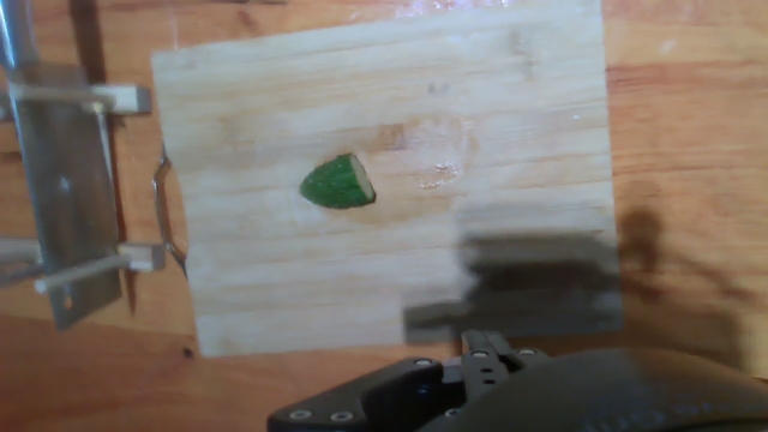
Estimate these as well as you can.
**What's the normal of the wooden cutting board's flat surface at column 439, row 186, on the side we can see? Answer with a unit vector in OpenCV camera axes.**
[-0.14, 0.13, -0.98]

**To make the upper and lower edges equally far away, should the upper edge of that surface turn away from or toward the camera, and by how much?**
Turn it away from the camera by 5 degrees.

